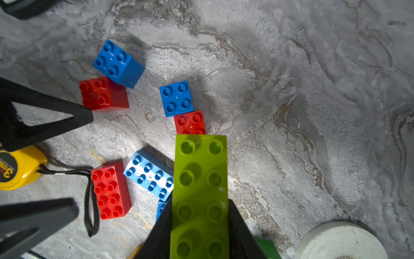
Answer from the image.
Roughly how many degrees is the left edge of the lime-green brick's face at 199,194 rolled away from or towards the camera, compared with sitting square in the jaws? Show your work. Normal (right, down, forward): [0.07, -0.11, -0.99]
Line between the fingertips: [1.00, 0.01, 0.04]
Result: 2° towards the camera
